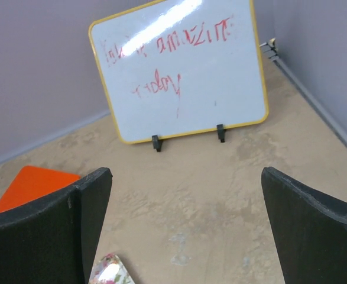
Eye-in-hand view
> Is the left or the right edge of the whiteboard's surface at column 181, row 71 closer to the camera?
right
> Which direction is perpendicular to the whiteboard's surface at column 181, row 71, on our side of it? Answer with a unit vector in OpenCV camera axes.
(-0.31, 0.29, -0.91)
